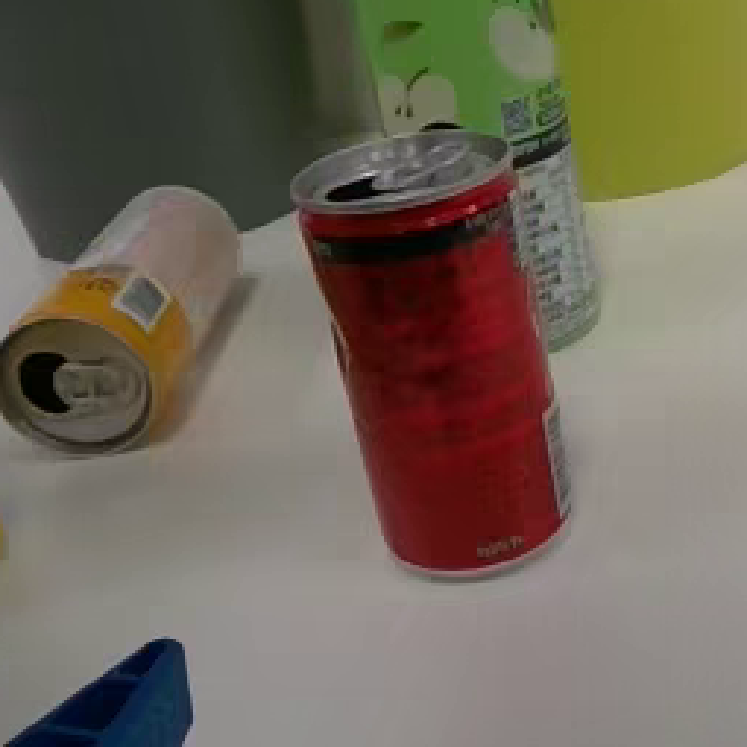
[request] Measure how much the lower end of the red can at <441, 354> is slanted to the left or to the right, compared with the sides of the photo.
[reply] 12 degrees right.
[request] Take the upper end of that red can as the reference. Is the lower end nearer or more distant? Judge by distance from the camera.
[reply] More distant.
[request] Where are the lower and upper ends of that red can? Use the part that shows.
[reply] <487, 571> and <394, 136>
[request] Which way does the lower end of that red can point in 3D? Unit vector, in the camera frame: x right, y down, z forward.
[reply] [0.21, 0.87, 0.44]
